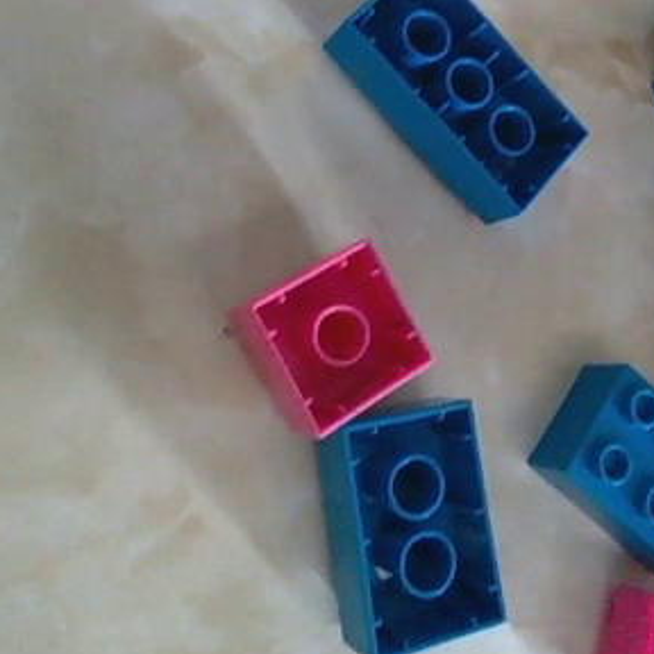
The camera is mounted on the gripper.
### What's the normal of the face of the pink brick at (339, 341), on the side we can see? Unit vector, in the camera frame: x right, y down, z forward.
x=0.16, y=-0.11, z=-0.98

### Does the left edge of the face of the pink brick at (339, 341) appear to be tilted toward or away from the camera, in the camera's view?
toward

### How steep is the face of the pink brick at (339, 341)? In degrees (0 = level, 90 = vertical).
10°

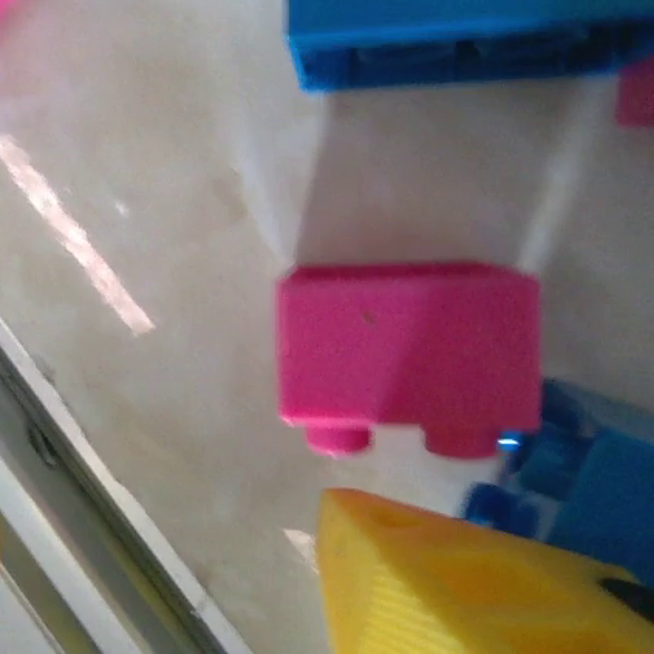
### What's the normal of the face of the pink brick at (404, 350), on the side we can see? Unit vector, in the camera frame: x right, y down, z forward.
x=-0.02, y=0.14, z=-0.99

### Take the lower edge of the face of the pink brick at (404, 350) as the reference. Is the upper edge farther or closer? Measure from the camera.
closer

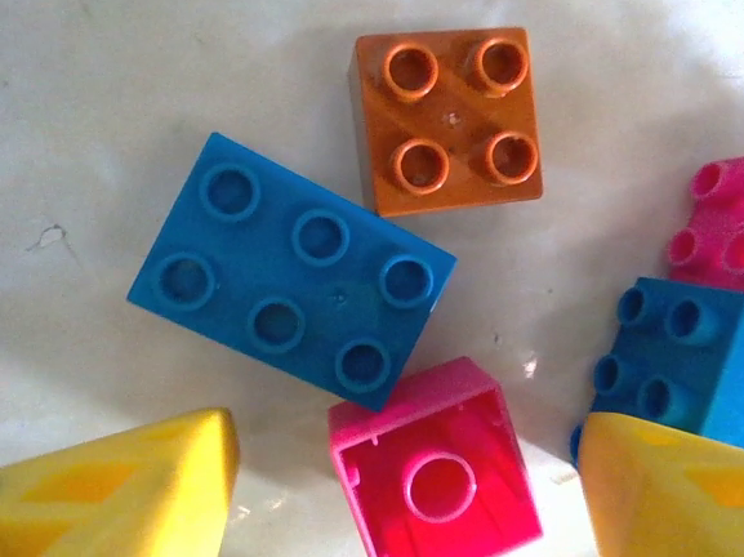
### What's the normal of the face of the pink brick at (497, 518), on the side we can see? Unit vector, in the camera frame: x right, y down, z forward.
x=0.06, y=0.02, z=-1.00

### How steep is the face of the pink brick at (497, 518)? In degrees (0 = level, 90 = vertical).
6°

